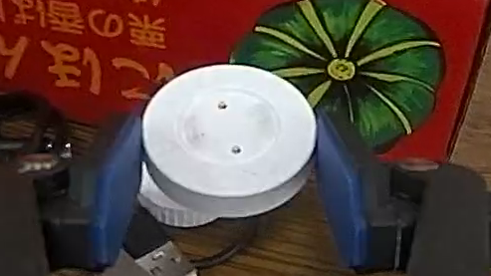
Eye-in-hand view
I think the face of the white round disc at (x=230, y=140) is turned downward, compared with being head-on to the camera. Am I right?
no
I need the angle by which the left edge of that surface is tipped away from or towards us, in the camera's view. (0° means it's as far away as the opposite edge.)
towards us by 4 deg
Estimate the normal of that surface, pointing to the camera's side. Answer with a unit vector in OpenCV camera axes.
(0.08, -0.50, -0.86)
